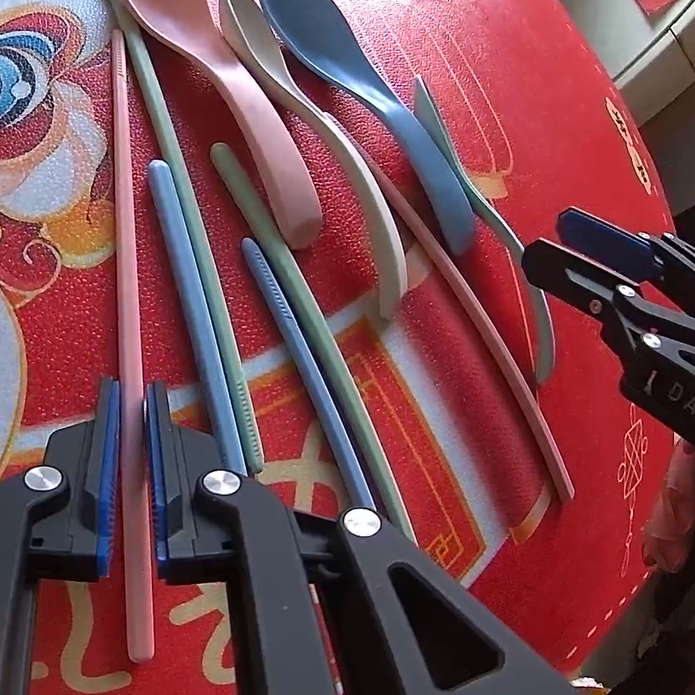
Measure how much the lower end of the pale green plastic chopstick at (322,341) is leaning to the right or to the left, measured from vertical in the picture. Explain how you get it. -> Ends: lower (407,545); upper (214,144)
Result: To the right by 26°.
